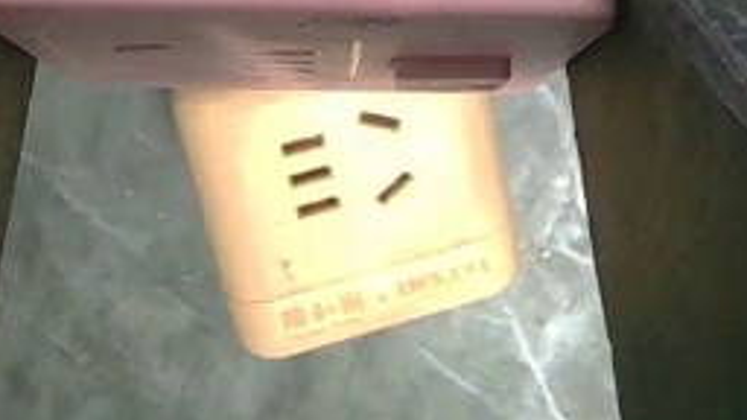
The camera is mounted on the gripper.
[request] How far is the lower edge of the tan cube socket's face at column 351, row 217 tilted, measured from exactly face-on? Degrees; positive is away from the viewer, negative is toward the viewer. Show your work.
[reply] Normal (right, down, forward): x=0.16, y=0.50, z=-0.85
Result: 30
